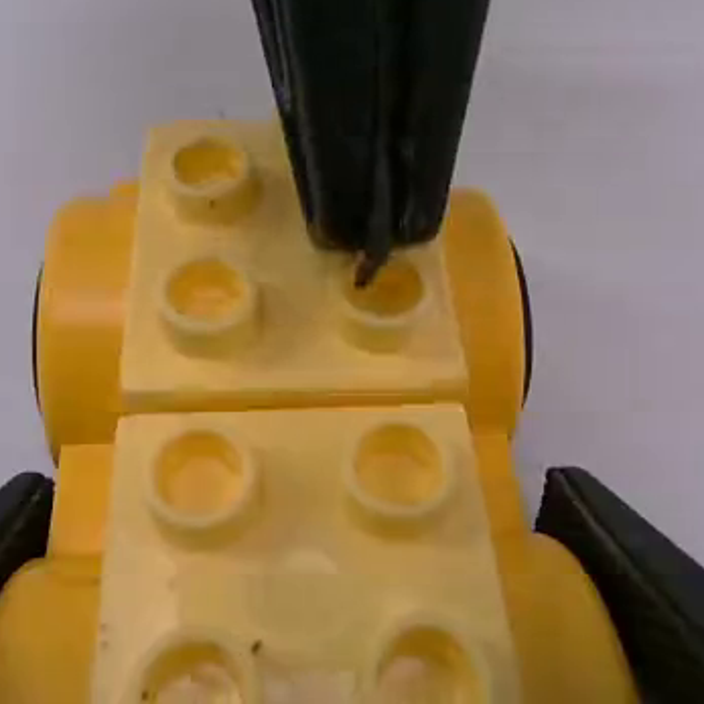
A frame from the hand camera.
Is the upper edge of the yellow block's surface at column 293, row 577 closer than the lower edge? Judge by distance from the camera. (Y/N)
N
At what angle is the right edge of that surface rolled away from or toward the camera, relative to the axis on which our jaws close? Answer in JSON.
{"direction": "away", "degrees": 1}
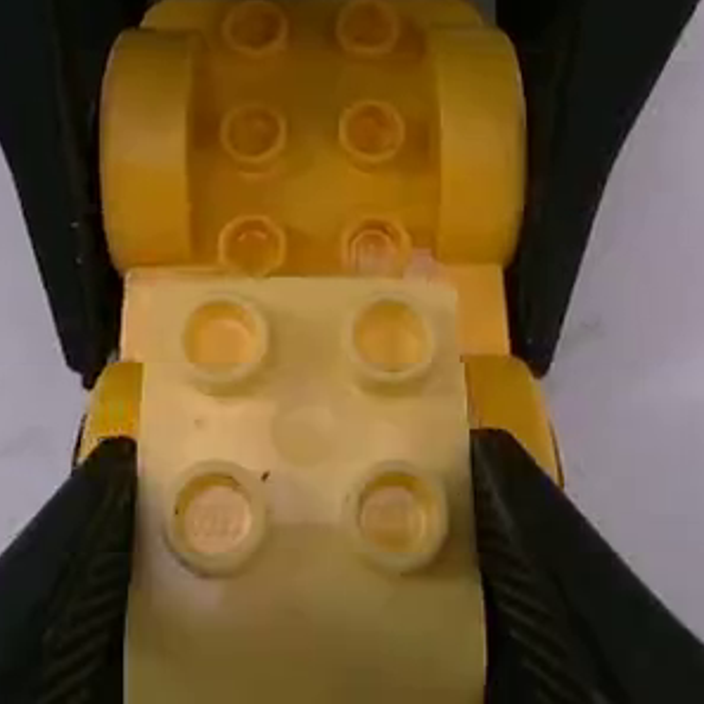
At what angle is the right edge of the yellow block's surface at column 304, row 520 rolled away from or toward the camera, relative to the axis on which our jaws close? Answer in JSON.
{"direction": "none", "degrees": 0}
